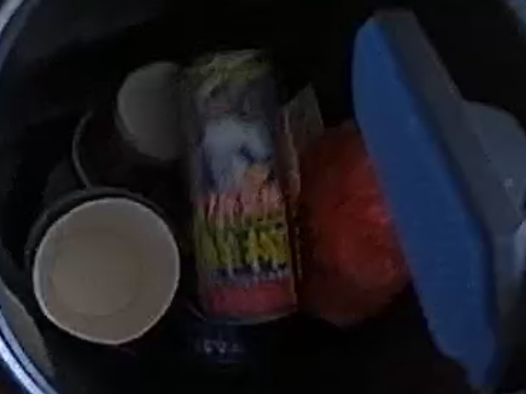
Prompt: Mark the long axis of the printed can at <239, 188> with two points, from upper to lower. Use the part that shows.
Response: <226, 52> and <250, 324>

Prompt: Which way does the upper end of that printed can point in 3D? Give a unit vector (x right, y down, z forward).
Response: (-0.10, -0.99, -0.07)

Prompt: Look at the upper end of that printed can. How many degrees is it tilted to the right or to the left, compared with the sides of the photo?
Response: 5° to the left.

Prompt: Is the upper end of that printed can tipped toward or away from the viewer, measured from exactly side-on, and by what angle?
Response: 4° toward the viewer.

